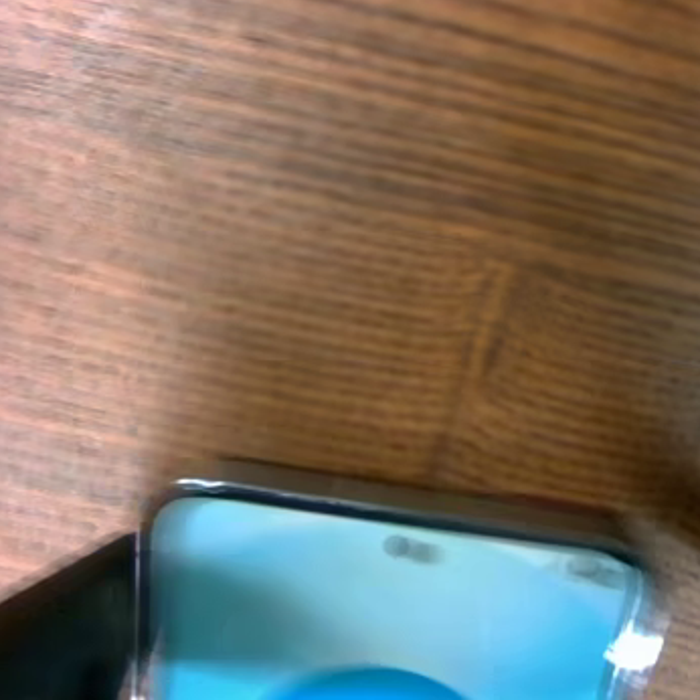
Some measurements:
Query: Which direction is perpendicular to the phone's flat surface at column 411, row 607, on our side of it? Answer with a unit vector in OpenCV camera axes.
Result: (-0.08, 0.30, -0.95)
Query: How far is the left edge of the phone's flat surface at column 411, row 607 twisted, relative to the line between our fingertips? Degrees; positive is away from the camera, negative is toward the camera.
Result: -5
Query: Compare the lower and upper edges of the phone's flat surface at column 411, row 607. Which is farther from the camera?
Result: the lower edge
